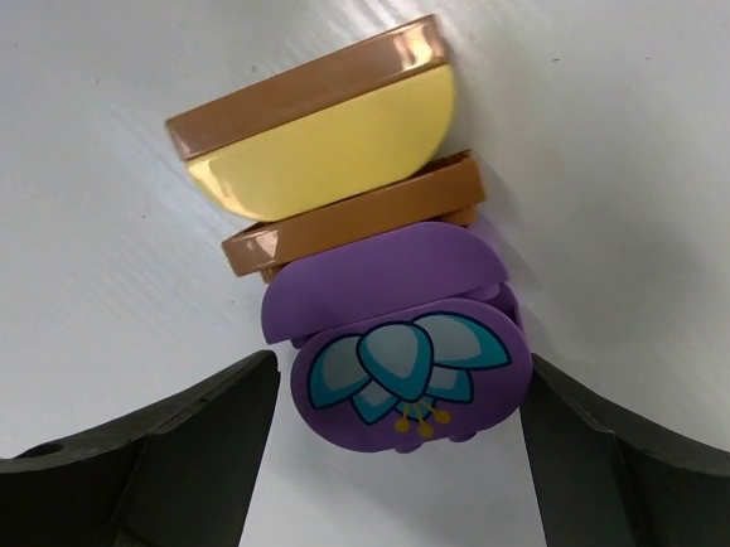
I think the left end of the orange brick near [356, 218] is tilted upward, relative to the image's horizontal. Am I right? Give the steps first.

Ends: left [228, 262]; right [480, 177]
Result: no

